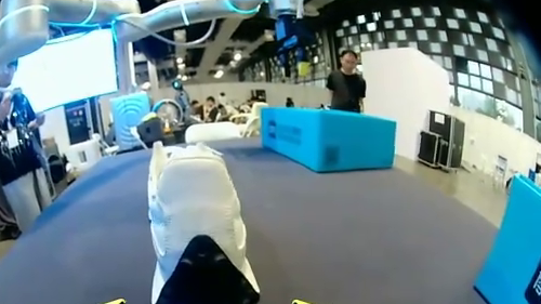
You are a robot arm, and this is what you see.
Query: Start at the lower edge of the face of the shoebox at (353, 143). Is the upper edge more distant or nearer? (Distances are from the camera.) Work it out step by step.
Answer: Normal (right, down, forward): [0.40, 0.20, -0.90]
Result: Nearer.
